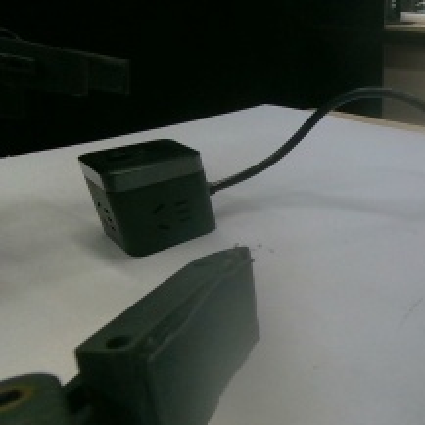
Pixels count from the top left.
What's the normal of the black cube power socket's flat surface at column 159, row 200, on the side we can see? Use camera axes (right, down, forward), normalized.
(0.34, 0.28, -0.90)

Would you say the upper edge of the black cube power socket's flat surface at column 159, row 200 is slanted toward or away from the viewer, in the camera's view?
toward

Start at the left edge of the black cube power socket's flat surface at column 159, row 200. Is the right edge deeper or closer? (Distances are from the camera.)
deeper

